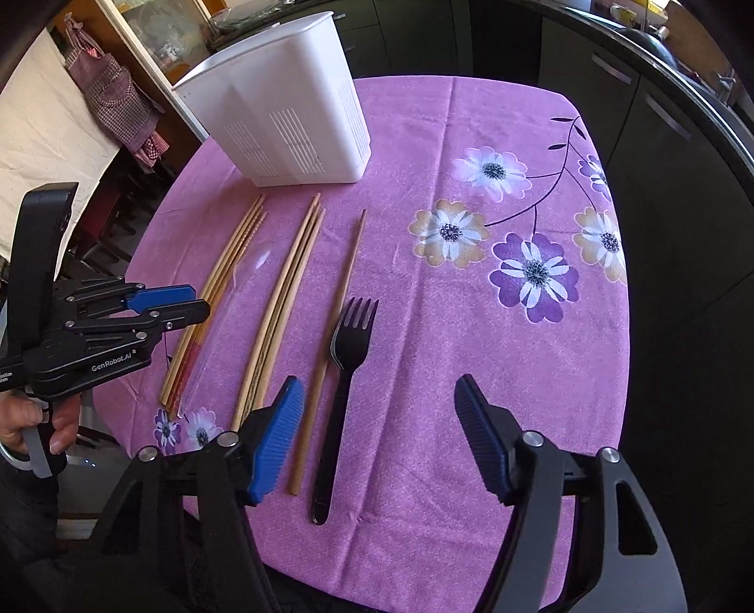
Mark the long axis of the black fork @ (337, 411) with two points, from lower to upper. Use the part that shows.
(317, 525) and (360, 296)
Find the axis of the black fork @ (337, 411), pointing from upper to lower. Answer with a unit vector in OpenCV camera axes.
[-0.18, 0.95, -0.24]
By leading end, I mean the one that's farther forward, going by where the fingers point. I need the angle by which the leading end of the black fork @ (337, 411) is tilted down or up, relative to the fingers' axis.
Up by 62 degrees
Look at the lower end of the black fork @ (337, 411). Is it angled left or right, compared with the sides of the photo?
Left
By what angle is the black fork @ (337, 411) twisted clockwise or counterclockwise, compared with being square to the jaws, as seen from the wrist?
Clockwise by 12 degrees
